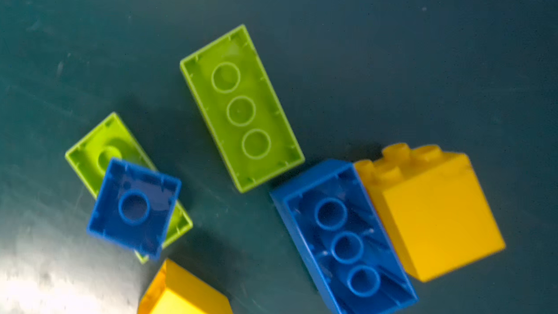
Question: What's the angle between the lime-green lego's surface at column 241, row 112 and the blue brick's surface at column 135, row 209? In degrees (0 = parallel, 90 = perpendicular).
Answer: 15°

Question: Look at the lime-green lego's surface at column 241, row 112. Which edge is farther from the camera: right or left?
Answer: right

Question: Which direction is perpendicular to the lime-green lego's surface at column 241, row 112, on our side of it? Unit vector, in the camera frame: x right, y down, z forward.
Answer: x=0.25, y=0.13, z=-0.96

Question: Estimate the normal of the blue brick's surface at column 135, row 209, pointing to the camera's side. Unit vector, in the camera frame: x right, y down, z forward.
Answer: x=0.41, y=-0.07, z=-0.91

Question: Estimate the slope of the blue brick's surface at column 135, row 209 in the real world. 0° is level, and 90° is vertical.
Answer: 9°

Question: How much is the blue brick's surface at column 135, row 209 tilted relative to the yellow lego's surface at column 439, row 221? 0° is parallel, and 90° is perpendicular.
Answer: 8°

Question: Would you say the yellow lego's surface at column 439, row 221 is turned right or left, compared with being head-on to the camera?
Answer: right

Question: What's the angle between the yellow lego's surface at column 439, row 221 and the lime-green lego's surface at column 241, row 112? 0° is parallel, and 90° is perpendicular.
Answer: 7°

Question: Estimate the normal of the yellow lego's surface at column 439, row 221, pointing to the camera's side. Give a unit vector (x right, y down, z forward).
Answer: x=0.35, y=0.06, z=-0.94

